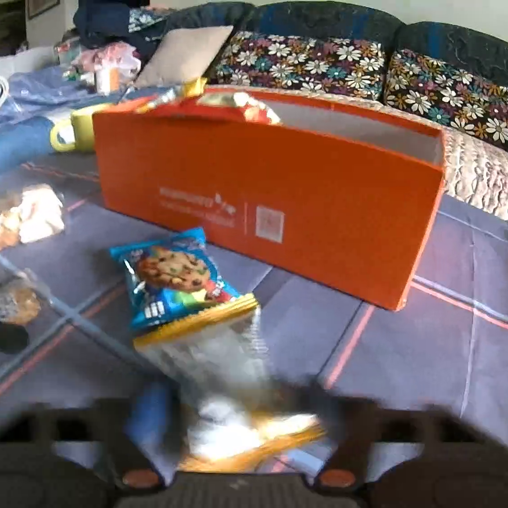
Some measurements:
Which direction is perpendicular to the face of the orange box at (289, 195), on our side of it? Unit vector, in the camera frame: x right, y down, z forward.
[-0.49, 0.47, -0.73]

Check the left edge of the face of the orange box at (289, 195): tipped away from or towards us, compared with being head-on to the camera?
away

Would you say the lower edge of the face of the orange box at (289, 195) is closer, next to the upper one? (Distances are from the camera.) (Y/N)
N

